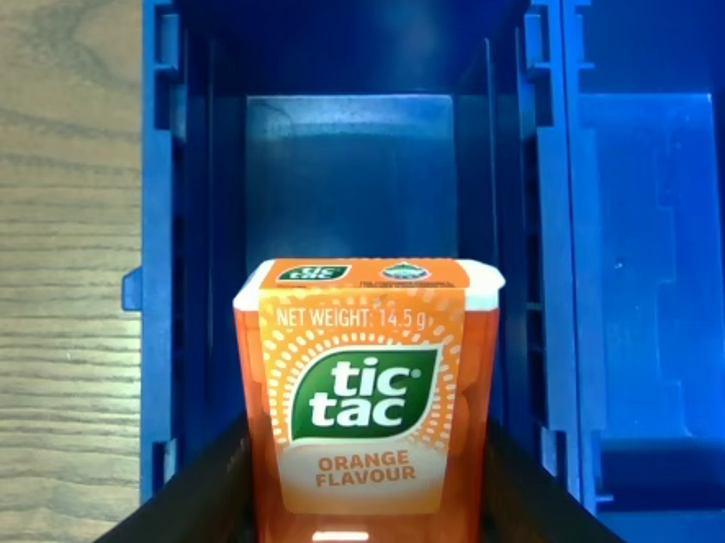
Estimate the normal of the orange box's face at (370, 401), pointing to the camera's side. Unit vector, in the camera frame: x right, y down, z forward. x=0.02, y=0.28, z=-0.96
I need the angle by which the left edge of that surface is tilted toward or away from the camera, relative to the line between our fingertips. Toward by 4 degrees
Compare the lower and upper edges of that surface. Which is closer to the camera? Upper
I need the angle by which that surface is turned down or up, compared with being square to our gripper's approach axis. Up by 13 degrees
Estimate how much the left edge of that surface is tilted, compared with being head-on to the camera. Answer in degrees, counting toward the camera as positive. 2
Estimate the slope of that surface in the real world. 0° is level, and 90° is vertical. 19 degrees
